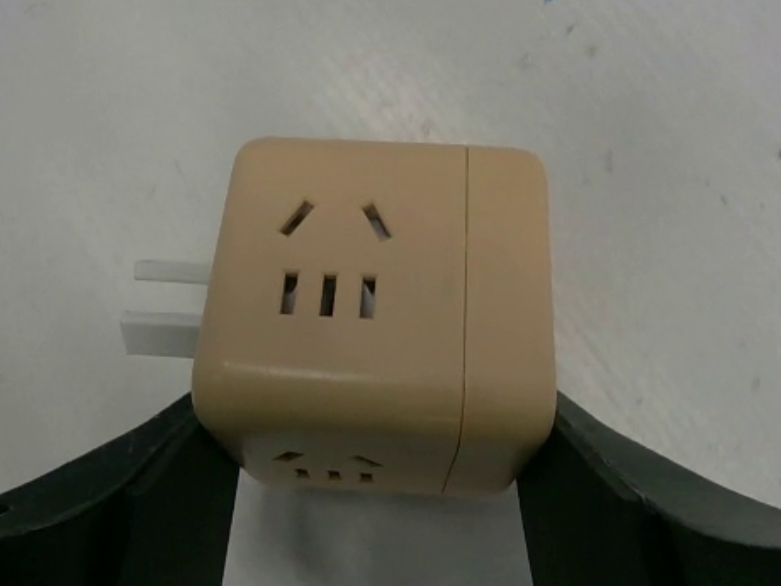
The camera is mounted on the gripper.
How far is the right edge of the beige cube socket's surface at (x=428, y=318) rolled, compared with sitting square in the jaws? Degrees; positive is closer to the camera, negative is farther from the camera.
-1
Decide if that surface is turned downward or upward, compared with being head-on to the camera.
Up.
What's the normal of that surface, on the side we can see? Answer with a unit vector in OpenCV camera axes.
[0.02, -0.39, -0.92]
